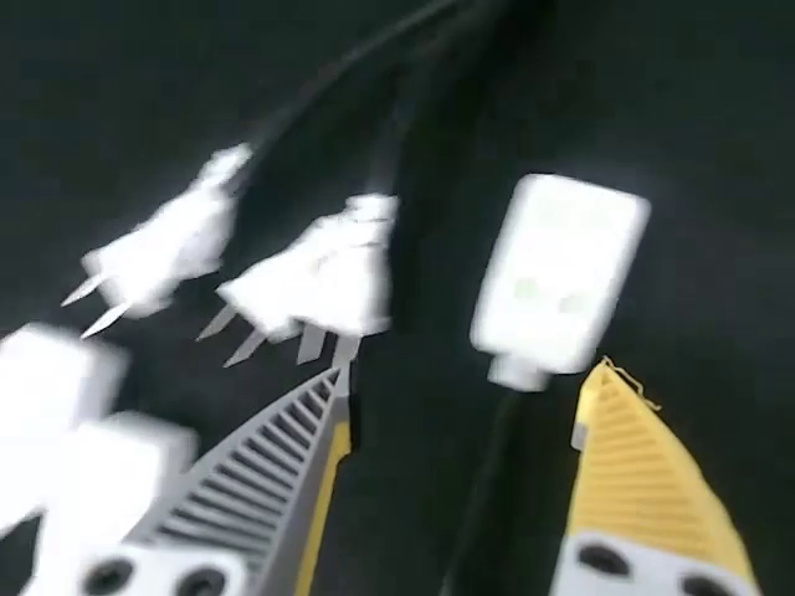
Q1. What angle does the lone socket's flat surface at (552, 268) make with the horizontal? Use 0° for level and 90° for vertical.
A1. 12 degrees

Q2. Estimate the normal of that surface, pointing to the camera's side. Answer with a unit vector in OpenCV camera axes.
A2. (-0.26, 0.01, -0.97)

